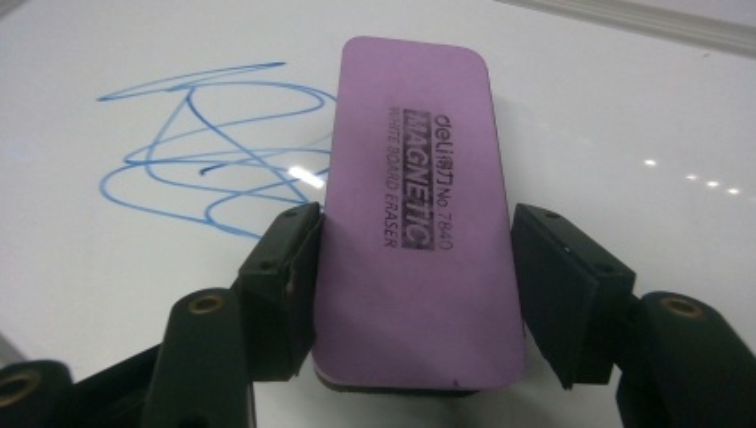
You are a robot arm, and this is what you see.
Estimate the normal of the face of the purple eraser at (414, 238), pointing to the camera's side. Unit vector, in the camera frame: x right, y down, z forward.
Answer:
x=0.04, y=-0.41, z=-0.91
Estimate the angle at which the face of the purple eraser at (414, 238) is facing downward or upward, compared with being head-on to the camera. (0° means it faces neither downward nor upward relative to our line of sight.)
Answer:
Up by 21°.
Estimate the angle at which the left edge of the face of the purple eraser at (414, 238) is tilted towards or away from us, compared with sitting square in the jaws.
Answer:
Towards by 2°.
